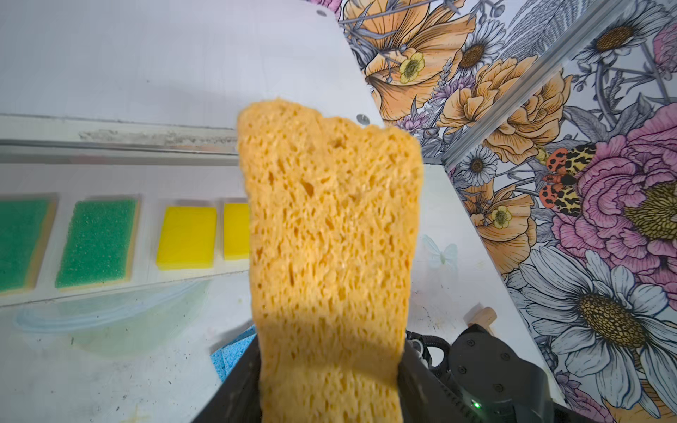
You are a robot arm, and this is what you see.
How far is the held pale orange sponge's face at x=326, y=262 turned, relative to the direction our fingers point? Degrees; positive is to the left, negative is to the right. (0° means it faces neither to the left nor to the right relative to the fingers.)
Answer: -8
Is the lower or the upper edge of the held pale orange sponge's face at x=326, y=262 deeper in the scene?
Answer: lower
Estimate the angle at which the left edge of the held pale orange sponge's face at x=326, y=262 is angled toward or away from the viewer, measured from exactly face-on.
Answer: 8° toward
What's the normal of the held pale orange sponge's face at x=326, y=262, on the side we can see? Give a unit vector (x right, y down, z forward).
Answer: (0.18, 0.09, -0.98)
